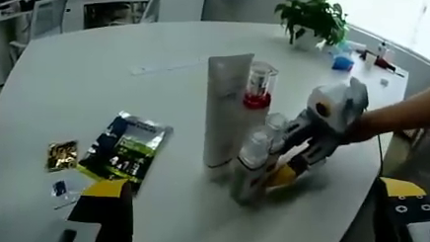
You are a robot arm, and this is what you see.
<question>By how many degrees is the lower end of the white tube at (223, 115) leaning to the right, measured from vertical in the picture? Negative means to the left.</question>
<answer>-6</answer>
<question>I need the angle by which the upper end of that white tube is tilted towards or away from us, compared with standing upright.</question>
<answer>1 deg away from us.</answer>
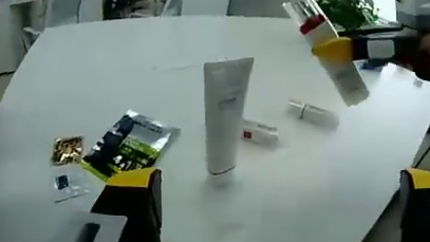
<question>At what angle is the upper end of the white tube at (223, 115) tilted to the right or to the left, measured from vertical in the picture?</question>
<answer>5 deg to the right.</answer>
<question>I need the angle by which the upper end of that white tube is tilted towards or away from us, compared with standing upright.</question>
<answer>3 deg away from us.</answer>
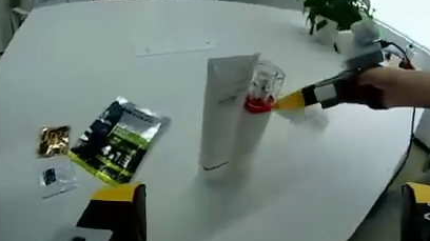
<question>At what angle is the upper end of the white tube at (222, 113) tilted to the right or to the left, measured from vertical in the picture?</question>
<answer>10 deg to the right.</answer>
